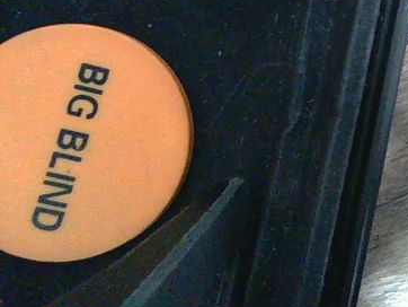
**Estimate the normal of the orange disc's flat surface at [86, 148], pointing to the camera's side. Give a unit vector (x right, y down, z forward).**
(-0.18, 0.16, -0.97)

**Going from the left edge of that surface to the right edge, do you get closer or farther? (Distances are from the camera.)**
closer

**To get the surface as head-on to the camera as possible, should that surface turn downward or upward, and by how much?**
turn it upward by 8 deg

